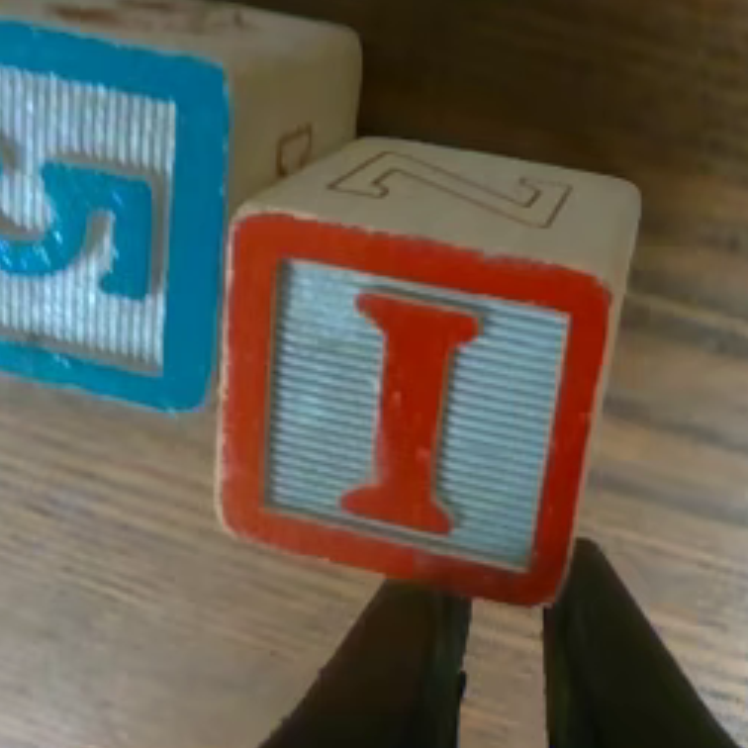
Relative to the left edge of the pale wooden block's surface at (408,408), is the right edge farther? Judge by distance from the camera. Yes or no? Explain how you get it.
Normal (right, down, forward): [-0.30, 0.39, -0.87]
Result: no
